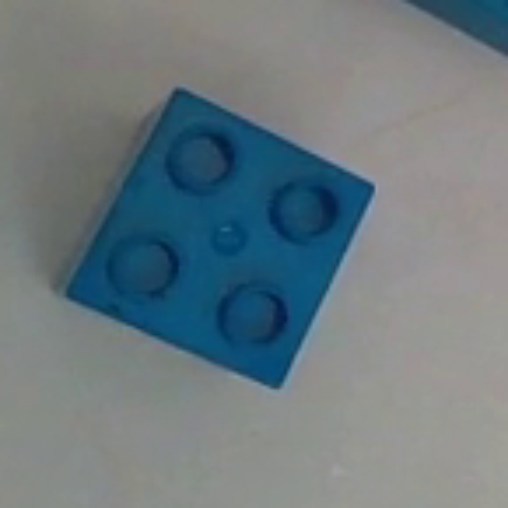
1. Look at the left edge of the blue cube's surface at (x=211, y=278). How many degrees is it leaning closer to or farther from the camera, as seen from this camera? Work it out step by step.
Normal (right, down, forward): x=0.16, y=0.00, z=-0.99
Result: Closer to the camera by 8 degrees
